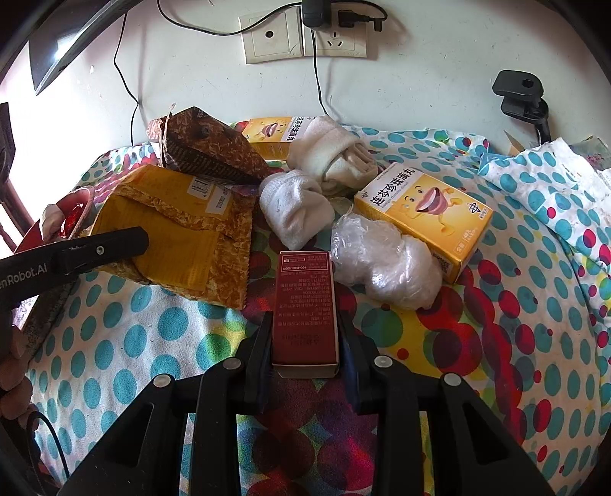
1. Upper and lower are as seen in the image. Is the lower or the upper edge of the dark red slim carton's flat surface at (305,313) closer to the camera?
the lower edge
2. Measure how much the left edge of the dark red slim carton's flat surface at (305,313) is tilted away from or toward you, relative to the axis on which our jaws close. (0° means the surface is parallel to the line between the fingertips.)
away from me by 2°
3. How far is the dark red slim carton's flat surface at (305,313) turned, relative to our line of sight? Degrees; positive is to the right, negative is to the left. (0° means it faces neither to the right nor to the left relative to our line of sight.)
-2
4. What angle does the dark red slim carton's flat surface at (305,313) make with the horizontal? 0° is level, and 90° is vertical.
3°
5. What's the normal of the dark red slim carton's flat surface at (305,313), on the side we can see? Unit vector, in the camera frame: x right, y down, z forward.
(-0.03, -0.66, -0.75)
